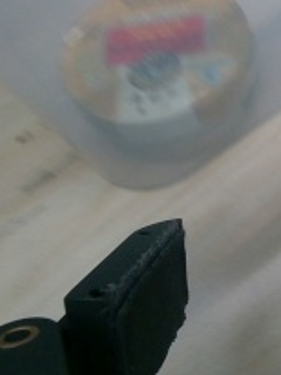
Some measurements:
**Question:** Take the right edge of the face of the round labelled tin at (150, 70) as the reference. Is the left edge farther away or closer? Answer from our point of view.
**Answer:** Farther away.

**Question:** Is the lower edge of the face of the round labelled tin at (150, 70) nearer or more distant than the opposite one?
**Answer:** Nearer.

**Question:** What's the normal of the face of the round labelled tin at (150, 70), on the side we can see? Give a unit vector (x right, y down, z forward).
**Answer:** (-0.38, -0.42, -0.83)

